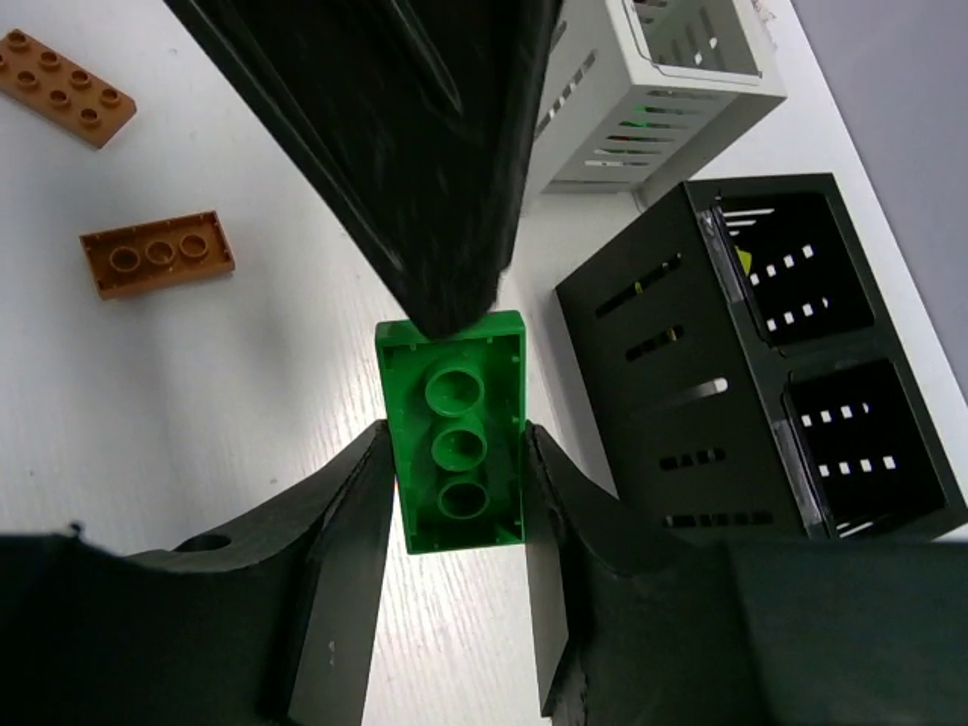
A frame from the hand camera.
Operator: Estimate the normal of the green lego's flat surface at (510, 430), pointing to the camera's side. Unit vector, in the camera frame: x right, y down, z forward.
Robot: x=0.12, y=0.43, z=-0.89
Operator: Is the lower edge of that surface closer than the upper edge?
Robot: No
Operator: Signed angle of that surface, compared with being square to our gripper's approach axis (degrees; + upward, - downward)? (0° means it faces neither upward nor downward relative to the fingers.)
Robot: 24
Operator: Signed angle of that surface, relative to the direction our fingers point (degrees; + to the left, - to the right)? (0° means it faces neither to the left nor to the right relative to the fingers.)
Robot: -8
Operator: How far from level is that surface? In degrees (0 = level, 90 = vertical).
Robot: 44°
